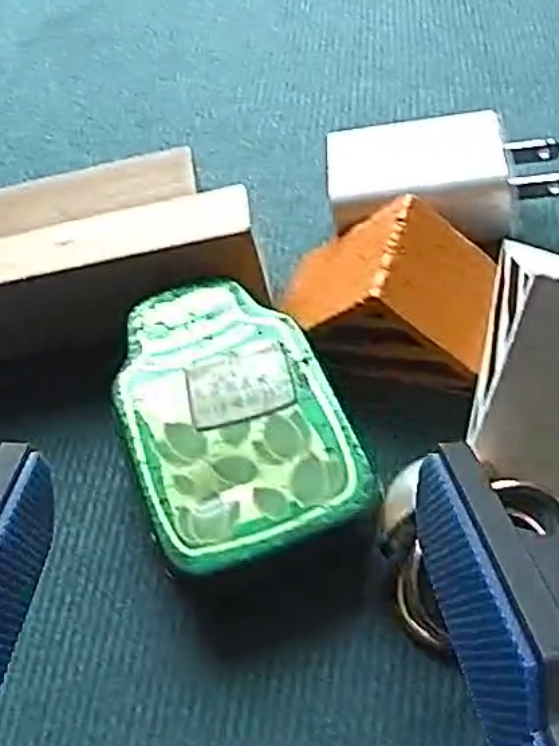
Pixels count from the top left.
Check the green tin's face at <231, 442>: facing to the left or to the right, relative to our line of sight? left
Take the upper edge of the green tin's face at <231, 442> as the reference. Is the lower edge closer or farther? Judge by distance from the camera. closer
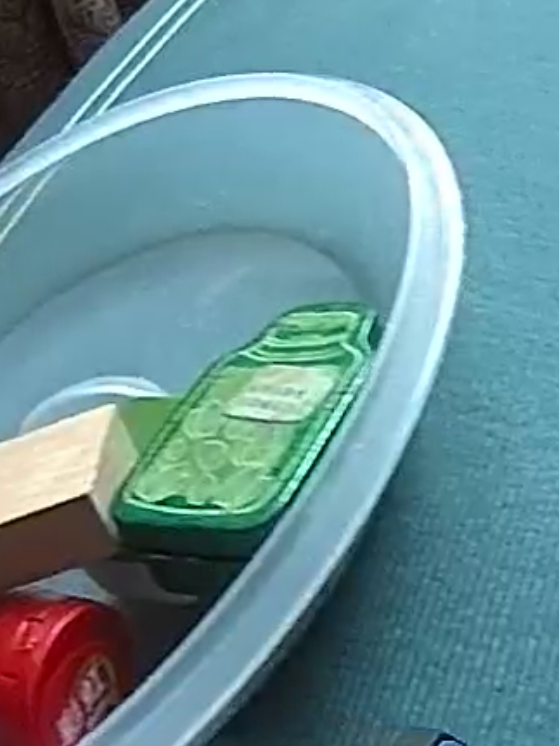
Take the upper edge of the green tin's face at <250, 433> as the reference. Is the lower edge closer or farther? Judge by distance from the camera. closer
